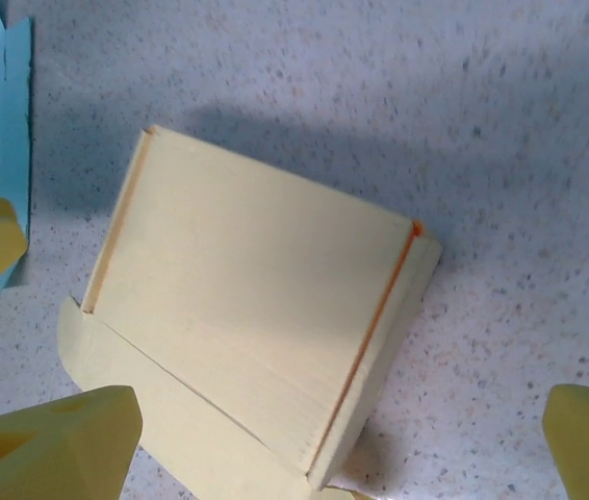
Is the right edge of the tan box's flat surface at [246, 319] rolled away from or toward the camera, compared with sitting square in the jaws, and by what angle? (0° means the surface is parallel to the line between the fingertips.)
Toward by 24 deg.
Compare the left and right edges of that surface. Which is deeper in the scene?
Left.
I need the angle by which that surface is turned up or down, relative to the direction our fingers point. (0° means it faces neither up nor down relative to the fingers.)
Up by 32 deg.
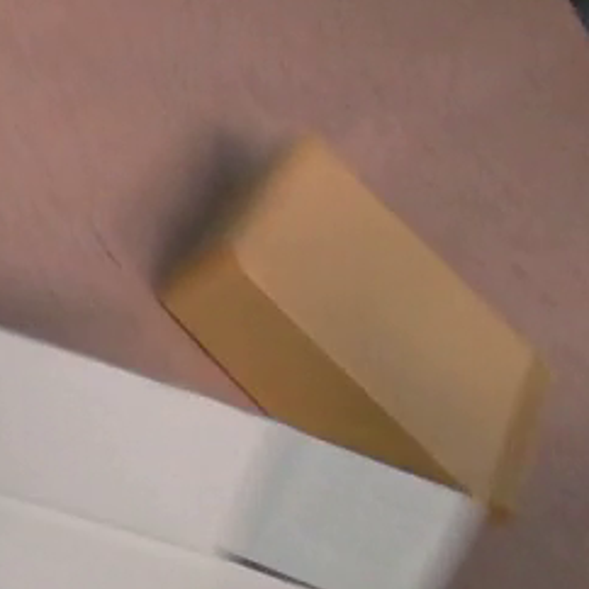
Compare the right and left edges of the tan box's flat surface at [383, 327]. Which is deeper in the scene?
Right.
